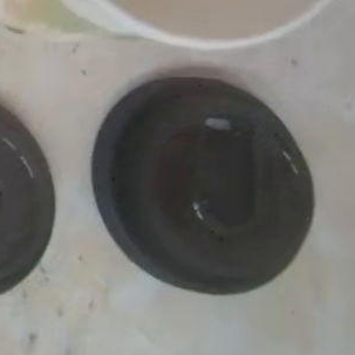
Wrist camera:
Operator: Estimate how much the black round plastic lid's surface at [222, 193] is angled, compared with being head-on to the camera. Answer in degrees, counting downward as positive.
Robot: 3
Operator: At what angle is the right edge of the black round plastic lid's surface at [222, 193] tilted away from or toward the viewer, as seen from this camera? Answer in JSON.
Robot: {"direction": "away", "degrees": 39}
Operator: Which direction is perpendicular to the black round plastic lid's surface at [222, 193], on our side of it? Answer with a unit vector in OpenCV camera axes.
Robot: x=0.60, y=0.03, z=-0.80
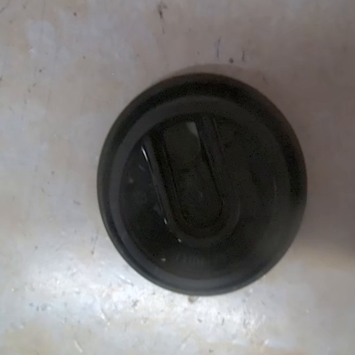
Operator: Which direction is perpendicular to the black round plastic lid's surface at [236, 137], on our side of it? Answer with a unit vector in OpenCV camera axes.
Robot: x=-0.10, y=0.15, z=-0.98
